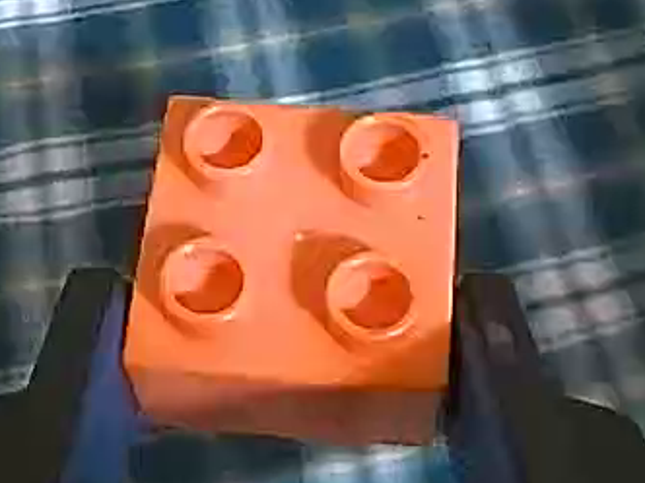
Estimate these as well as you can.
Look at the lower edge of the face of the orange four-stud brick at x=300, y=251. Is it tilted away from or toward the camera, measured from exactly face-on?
Toward the camera.
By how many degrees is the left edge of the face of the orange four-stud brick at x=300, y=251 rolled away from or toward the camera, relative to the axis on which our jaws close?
1° away from the camera.
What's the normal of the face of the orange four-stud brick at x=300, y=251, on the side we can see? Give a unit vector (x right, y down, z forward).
x=0.03, y=-0.43, z=-0.90
